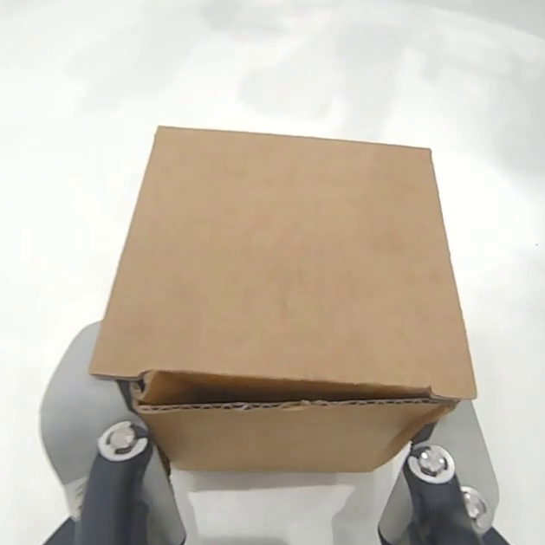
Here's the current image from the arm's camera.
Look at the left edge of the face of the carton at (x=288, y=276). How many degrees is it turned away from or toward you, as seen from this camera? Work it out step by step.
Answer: Normal (right, down, forward): [0.04, -0.61, -0.79]
Result: Toward by 5 degrees.
